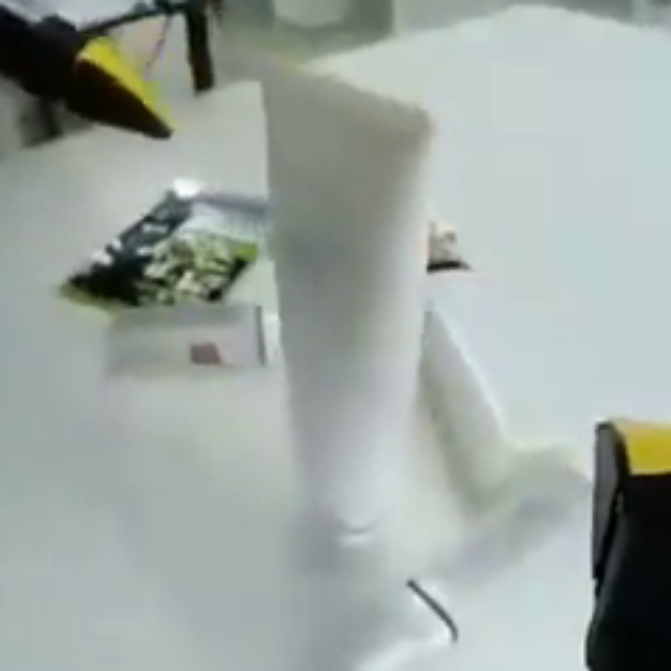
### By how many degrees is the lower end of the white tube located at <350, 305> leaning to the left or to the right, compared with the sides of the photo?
Right by 1°.

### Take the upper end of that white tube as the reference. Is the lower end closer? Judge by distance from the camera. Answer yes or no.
No.

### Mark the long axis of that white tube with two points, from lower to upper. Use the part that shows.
<348, 537> and <342, 71>

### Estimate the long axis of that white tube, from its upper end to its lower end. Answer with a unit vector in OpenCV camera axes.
(0.03, 0.78, 0.63)

